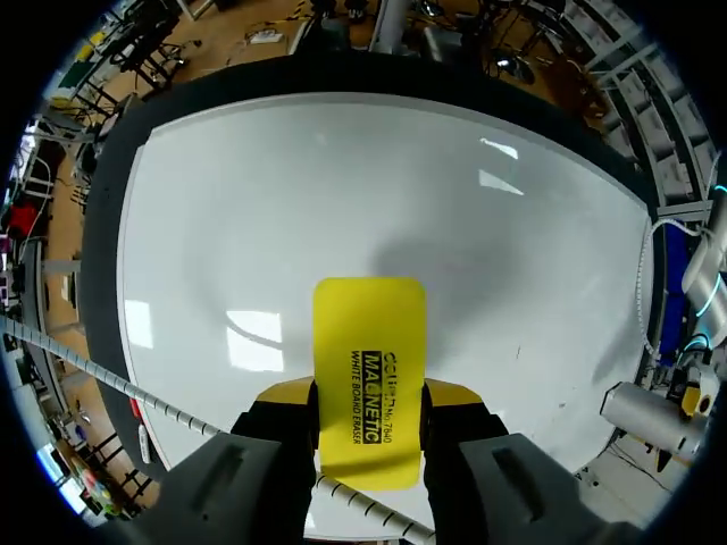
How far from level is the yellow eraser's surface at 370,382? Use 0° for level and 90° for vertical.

12 degrees.

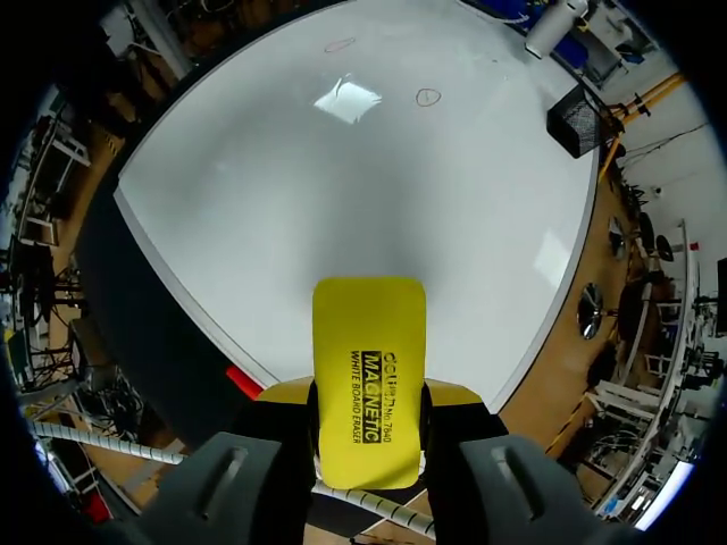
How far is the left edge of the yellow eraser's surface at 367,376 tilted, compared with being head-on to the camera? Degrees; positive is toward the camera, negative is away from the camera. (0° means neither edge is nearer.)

5

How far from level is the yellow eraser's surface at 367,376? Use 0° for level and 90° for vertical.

11 degrees.

